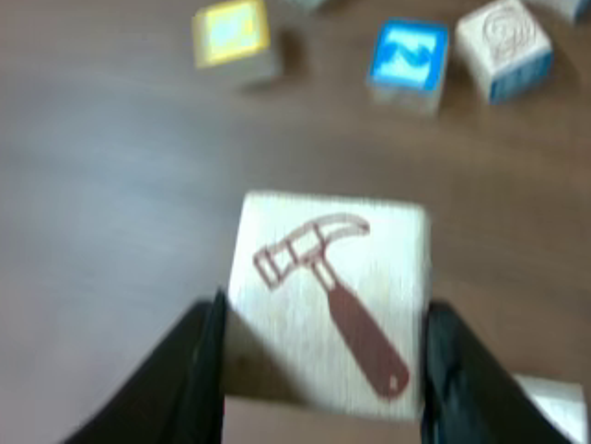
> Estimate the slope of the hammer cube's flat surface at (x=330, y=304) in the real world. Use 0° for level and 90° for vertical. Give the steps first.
Normal (right, down, forward): [-0.09, -0.23, -0.97]
Up: [-0.22, -0.17, -0.96]
Result: 8°
